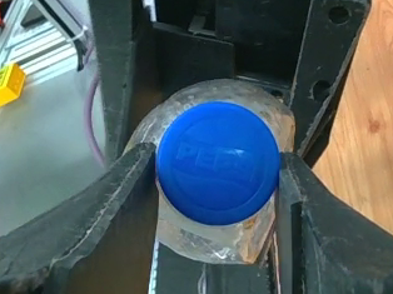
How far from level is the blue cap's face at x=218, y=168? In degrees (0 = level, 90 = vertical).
46°
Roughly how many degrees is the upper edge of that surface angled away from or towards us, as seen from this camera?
2° towards
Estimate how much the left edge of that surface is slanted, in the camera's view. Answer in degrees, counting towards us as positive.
-3
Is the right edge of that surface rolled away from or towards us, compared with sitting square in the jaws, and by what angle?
0°
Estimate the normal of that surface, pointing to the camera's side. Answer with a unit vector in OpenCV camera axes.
(-0.10, 0.00, -1.00)
